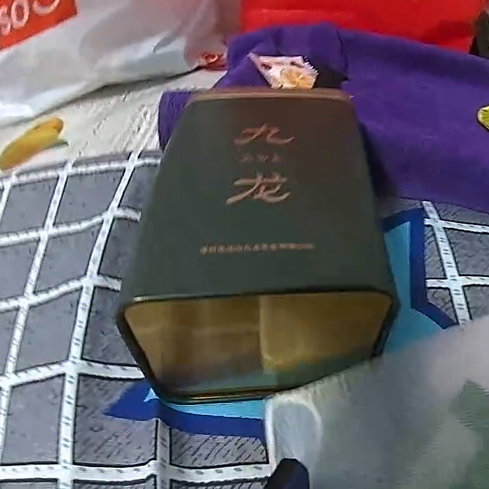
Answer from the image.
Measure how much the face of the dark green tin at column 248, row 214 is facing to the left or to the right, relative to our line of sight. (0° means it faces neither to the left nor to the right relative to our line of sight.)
left by 4 deg
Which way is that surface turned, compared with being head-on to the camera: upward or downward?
up
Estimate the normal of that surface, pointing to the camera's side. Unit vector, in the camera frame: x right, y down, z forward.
x=-0.06, y=-0.70, z=-0.71
